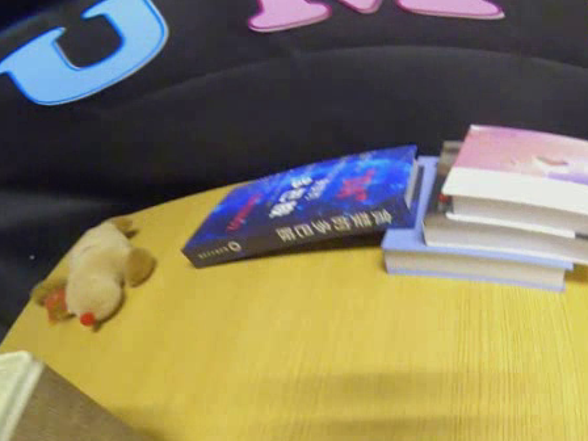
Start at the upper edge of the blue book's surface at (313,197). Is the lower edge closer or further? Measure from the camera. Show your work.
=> Normal (right, down, forward): (-0.43, -0.80, -0.41)
Result: Closer
